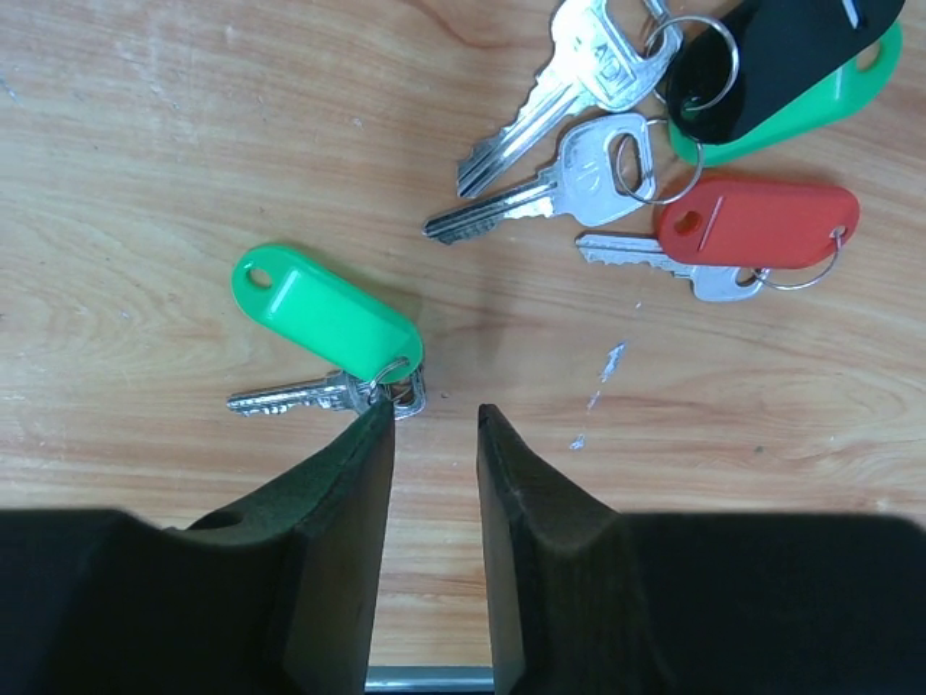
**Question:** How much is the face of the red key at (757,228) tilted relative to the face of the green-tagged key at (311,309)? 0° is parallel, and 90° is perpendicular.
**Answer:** 10°.

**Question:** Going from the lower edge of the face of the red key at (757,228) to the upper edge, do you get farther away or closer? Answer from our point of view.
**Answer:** Closer.

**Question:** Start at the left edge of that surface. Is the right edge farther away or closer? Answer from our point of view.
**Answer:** Farther away.

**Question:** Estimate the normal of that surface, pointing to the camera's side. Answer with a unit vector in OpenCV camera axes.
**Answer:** [0.08, 0.61, -0.79]

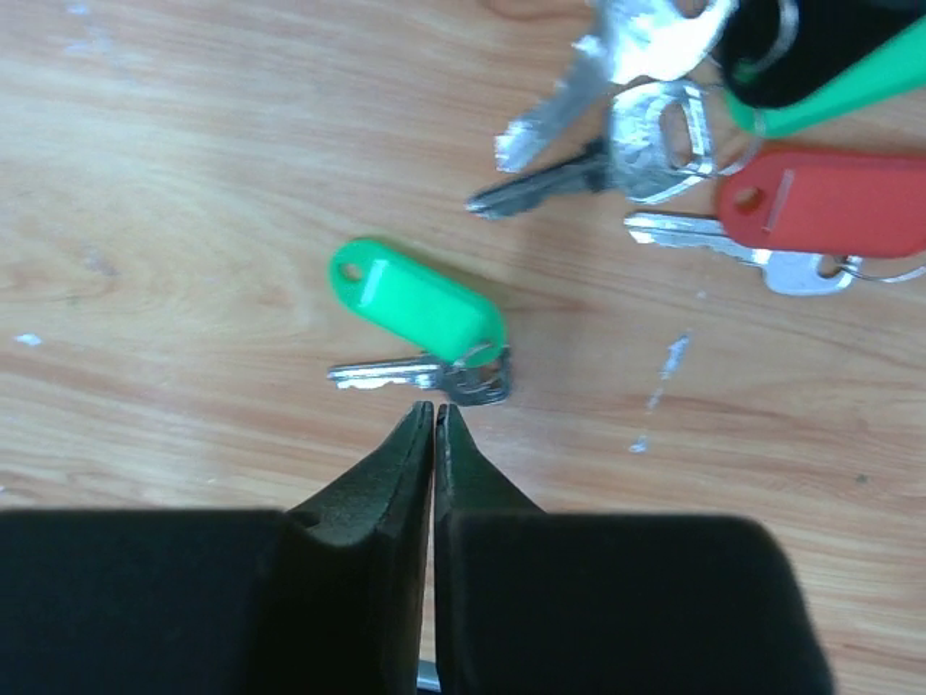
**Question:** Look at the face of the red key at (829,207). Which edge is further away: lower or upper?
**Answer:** The lower edge.

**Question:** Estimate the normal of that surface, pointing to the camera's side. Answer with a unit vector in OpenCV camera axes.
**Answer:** [-0.15, 0.56, -0.81]

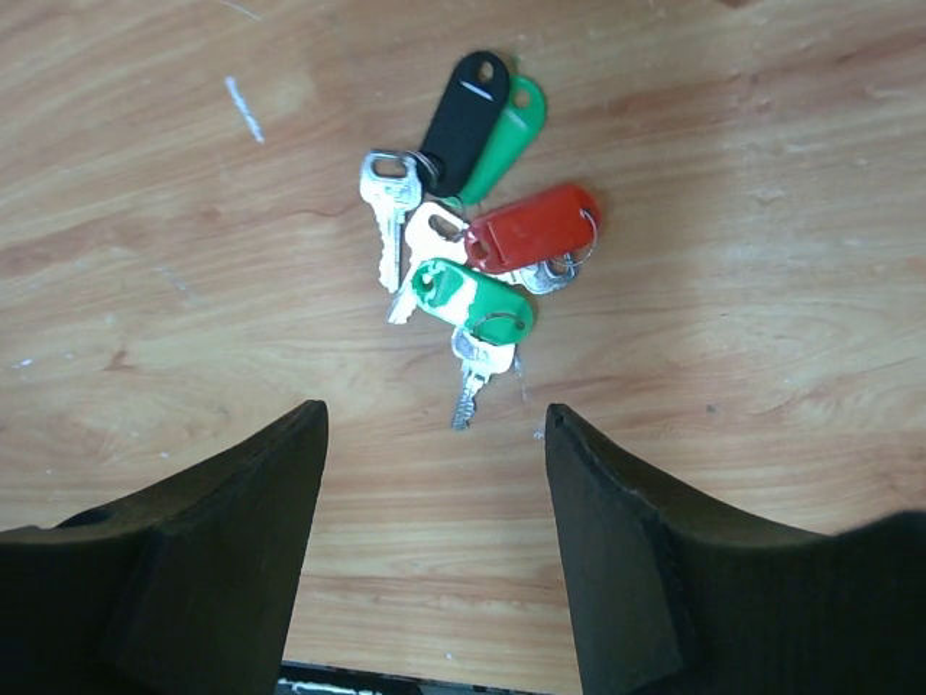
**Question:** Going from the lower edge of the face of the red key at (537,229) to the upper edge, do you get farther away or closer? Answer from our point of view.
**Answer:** Closer.

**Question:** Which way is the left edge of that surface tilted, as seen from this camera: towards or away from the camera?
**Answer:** Away from the camera.

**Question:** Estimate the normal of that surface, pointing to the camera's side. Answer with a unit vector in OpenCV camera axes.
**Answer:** [-0.35, 0.39, -0.85]

